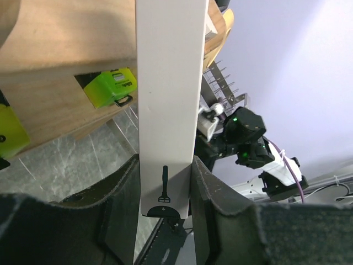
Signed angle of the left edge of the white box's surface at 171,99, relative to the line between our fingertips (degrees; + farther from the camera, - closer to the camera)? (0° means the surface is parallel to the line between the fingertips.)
0
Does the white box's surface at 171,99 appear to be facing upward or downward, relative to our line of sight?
downward
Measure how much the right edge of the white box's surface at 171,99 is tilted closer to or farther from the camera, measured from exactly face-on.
closer to the camera by 1°
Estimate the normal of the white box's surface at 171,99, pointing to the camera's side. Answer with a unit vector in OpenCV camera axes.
x=0.00, y=0.40, z=-0.92
